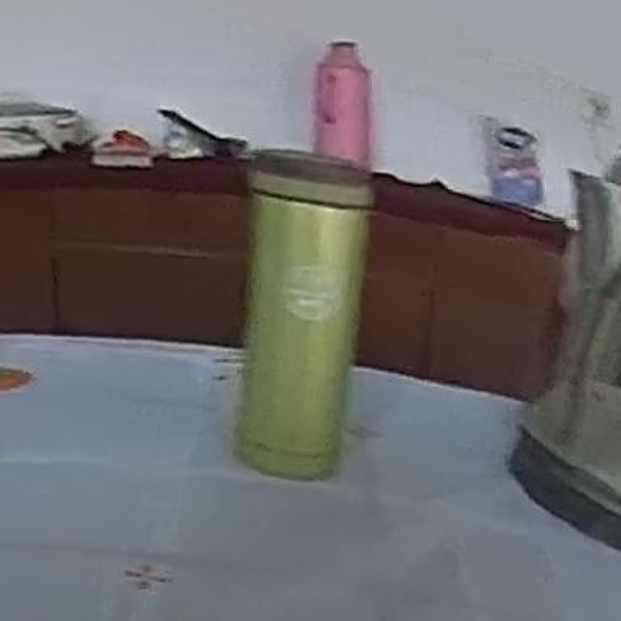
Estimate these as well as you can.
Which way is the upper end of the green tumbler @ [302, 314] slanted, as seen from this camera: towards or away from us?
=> towards us
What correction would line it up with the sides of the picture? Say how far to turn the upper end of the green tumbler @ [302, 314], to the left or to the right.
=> turn it 8° to the left
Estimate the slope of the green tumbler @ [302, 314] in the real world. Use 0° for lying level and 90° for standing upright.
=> 87°
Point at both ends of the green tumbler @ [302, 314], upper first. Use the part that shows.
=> [320, 156] and [278, 475]
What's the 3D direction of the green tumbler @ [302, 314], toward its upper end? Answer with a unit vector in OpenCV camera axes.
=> [0.17, -0.95, -0.25]
